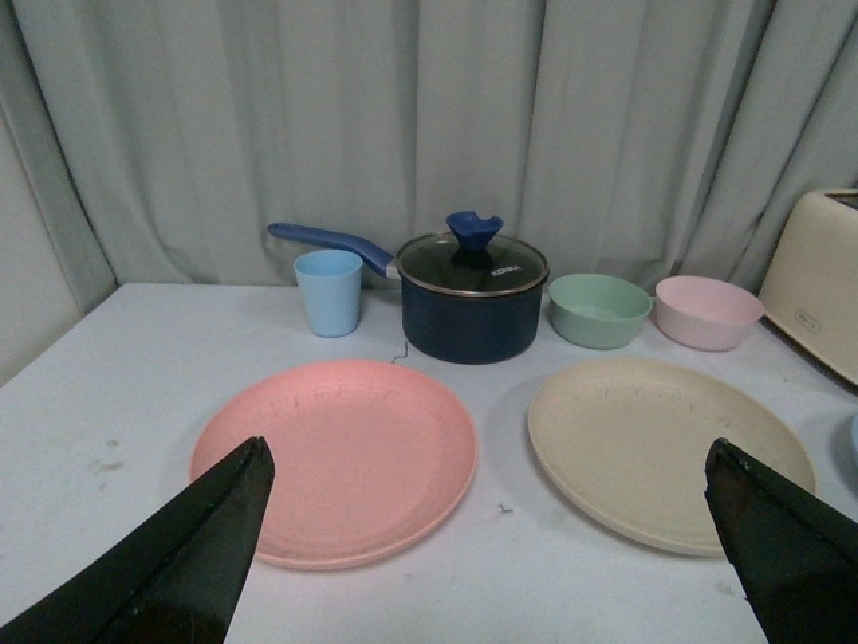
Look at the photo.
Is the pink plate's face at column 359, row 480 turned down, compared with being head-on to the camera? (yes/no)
no
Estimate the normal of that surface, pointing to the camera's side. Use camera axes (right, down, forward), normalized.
[0.01, -0.86, -0.51]
